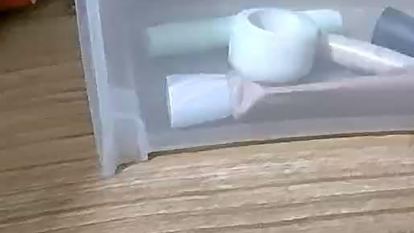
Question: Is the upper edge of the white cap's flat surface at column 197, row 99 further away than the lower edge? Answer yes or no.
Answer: No.

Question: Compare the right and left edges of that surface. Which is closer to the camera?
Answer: Left.

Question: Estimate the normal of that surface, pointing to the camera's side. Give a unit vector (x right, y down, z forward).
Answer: (0.22, 0.60, -0.77)

